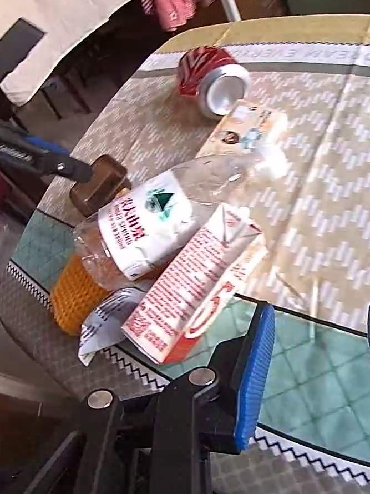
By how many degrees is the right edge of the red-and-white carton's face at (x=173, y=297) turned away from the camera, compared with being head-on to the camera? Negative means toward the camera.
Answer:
-13
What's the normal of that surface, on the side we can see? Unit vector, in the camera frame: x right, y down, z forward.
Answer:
(-0.18, -0.17, -0.97)
